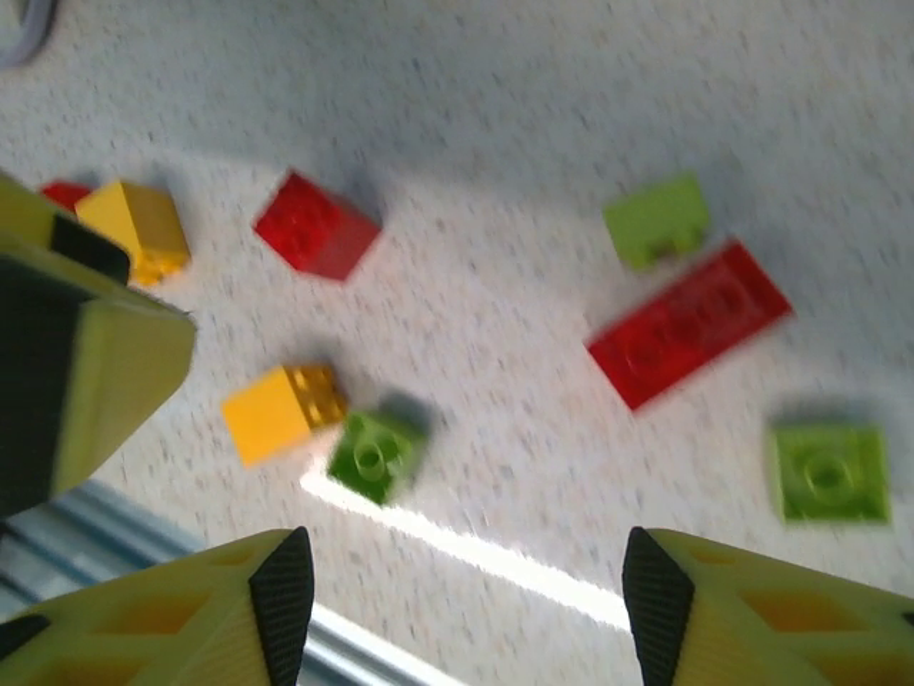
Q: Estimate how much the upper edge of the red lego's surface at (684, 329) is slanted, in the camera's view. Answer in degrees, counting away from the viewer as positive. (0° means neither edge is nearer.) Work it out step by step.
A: Normal (right, down, forward): (-0.34, -0.01, -0.94)
Result: 2
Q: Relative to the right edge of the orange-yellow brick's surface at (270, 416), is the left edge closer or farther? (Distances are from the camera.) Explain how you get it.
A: Normal (right, down, forward): (-0.32, -0.01, -0.95)
Result: Farther.
